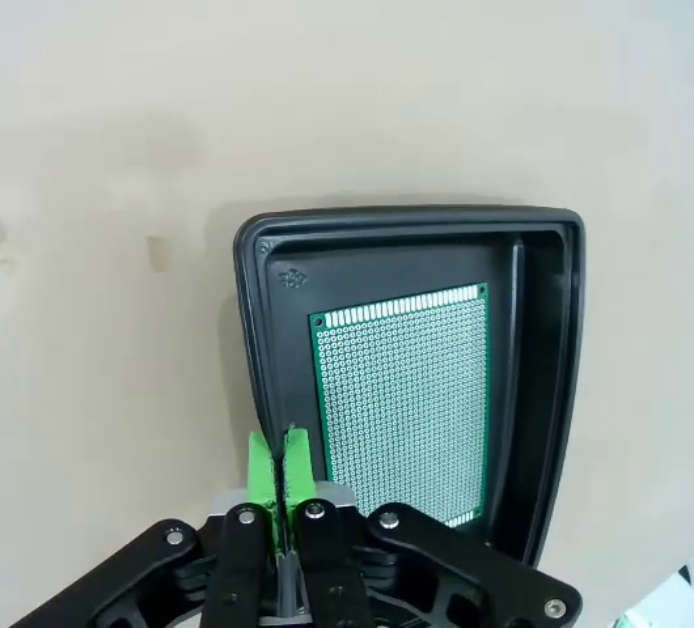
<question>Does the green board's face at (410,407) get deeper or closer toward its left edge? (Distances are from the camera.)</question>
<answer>closer</answer>
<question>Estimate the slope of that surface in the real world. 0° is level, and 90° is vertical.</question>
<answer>2 degrees</answer>
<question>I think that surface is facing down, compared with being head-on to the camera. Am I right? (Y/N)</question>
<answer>Y</answer>
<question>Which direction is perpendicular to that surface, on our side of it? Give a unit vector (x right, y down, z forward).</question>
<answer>x=0.33, y=0.17, z=-0.93</answer>
